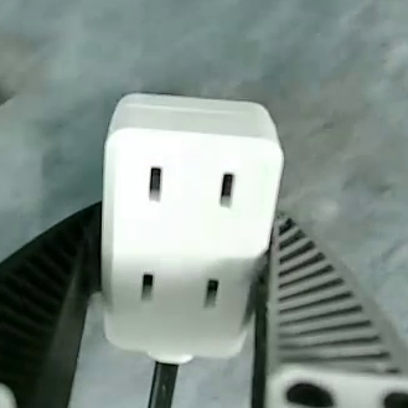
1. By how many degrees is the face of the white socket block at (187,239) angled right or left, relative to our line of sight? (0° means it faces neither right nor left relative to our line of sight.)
Right by 2 degrees
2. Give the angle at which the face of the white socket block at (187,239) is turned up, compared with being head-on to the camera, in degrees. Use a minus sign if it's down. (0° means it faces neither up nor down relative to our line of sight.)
-36
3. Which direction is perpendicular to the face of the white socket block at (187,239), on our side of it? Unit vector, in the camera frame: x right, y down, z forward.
x=0.05, y=0.54, z=-0.84
